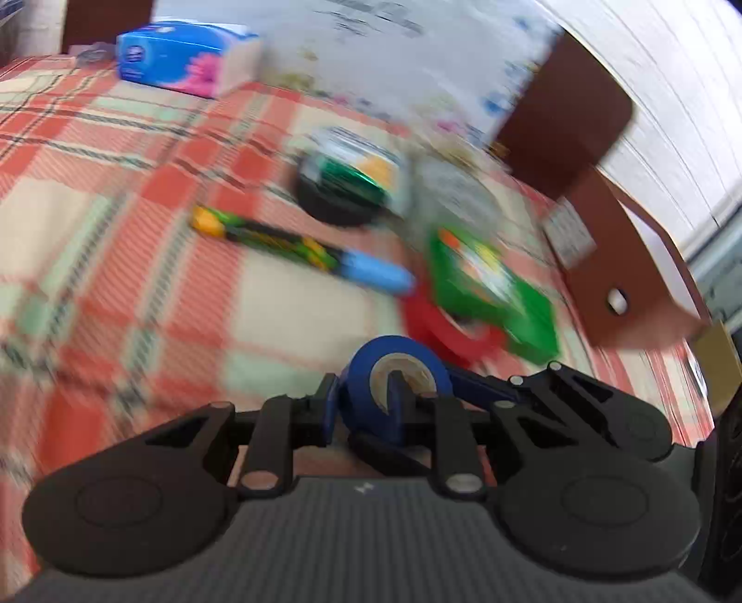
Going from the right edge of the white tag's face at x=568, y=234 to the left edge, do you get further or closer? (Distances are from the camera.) Further
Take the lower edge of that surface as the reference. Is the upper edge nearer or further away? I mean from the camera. Further away
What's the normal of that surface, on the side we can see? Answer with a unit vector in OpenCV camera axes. [-0.91, -0.16, -0.38]
